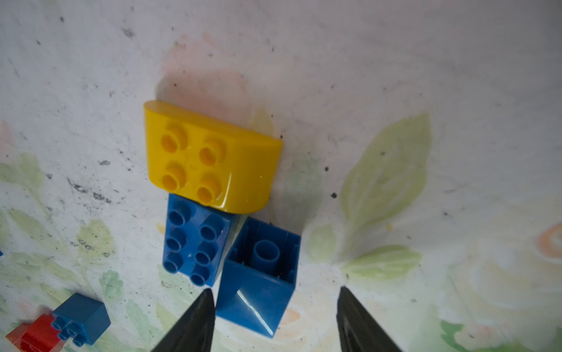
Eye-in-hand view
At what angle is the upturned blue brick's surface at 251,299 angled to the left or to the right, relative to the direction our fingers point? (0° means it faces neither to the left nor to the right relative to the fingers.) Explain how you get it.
Normal (right, down, forward): (-0.11, 0.24, -0.96)
Fingers: (-0.01, -0.42, 0.91)
Result: to the left by 7°
